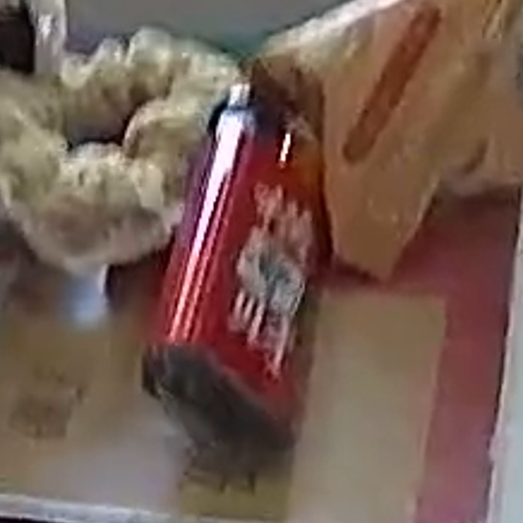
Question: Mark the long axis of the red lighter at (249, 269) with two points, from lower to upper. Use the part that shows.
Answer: (216, 442) and (282, 95)

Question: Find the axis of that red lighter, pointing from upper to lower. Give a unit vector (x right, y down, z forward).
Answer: (-0.10, 0.54, -0.83)

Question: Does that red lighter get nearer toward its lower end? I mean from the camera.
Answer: Yes

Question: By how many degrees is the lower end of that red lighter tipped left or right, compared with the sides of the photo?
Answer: 11 degrees left

